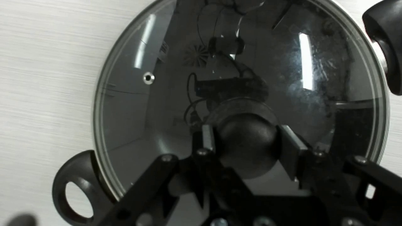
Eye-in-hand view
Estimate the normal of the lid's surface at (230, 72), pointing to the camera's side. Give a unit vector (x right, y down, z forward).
(-0.03, 0.18, -0.98)
